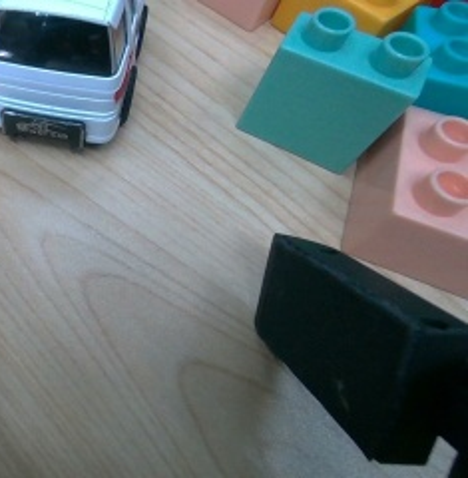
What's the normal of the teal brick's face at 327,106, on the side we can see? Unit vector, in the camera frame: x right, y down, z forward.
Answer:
(-0.34, 0.74, -0.57)
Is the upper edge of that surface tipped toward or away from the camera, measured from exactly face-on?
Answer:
Toward
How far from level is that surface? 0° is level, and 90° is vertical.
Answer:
90 degrees
